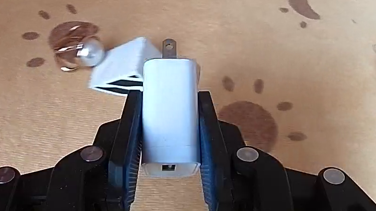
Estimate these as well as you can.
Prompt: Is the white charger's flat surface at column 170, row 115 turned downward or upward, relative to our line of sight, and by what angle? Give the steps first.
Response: Normal (right, down, forward): x=0.08, y=-0.32, z=-0.95
Result: Up by 16°.

